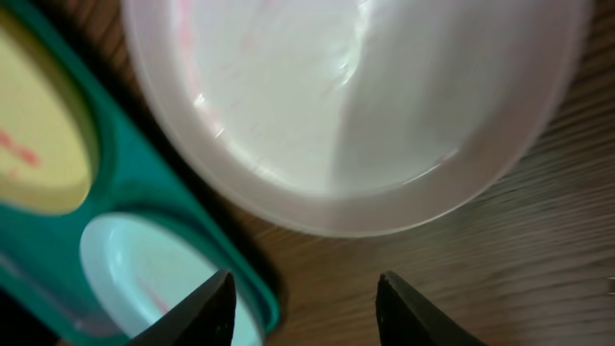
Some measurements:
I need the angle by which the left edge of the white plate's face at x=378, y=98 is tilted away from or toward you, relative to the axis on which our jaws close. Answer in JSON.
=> {"direction": "away", "degrees": 16}
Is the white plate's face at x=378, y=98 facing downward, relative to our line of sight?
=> yes
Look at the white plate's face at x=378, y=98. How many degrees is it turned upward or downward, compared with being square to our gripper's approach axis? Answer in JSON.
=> {"direction": "down", "degrees": 6}
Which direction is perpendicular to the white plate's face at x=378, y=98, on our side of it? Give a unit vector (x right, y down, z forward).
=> [-0.27, 0.49, -0.83]
